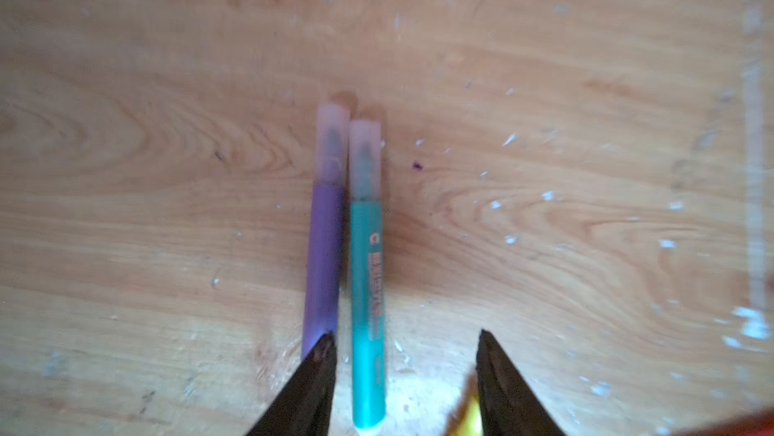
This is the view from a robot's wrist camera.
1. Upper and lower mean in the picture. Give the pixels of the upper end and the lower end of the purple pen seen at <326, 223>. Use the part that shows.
<333, 103> and <320, 357>
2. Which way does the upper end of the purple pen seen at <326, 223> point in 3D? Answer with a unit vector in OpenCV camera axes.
(0.03, -1.00, 0.03)
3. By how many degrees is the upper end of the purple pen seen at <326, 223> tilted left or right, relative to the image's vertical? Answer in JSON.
{"direction": "right", "degrees": 3}
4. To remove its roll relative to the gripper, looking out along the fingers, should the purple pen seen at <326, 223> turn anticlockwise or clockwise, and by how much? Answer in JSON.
{"turn": "anticlockwise", "degrees": 2}
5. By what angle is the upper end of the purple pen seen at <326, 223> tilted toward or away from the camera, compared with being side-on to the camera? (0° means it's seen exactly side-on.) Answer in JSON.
{"direction": "none", "degrees": 0}
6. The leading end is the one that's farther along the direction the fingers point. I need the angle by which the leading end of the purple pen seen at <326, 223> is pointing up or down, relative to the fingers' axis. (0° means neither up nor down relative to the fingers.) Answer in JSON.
{"direction": "up", "degrees": 57}
